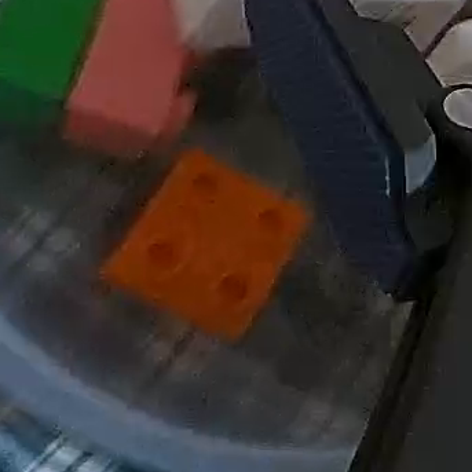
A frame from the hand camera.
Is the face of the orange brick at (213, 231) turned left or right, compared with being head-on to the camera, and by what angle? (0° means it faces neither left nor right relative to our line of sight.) 13° right.
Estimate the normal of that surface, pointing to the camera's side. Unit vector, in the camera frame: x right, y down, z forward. (0.25, -0.08, -0.96)
